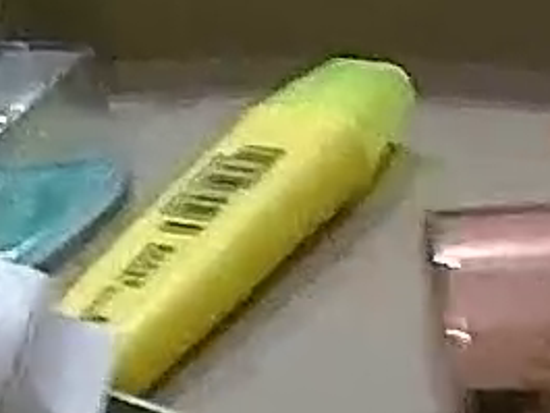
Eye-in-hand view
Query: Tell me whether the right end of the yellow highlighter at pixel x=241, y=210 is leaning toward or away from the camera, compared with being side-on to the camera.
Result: away from the camera
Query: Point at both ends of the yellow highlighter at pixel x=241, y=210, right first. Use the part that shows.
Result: x=394, y=65 and x=90, y=362
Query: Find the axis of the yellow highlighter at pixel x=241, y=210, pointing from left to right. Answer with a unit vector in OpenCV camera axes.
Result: (0.50, -0.52, 0.69)
